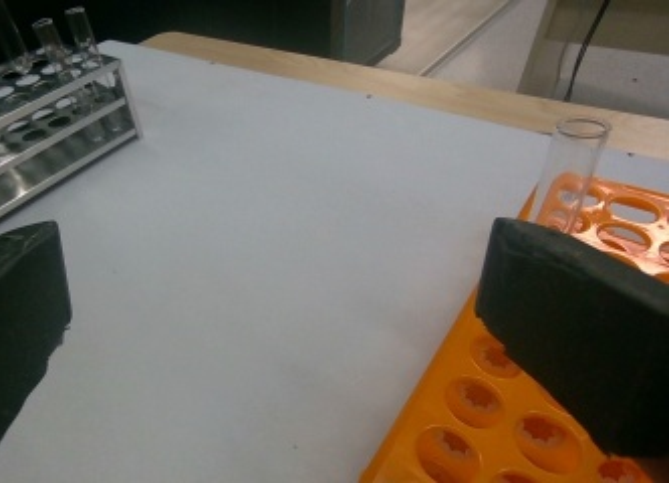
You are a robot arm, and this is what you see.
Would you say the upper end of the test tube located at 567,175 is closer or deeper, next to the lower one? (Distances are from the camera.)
closer
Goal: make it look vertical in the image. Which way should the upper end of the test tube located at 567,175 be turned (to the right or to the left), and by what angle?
turn it left by 17 degrees
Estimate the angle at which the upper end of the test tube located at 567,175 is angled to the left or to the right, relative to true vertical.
left by 7 degrees
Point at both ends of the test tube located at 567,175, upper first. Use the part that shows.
584,118 and 550,229
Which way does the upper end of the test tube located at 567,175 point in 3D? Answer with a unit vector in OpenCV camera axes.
(-0.07, -0.76, -0.65)
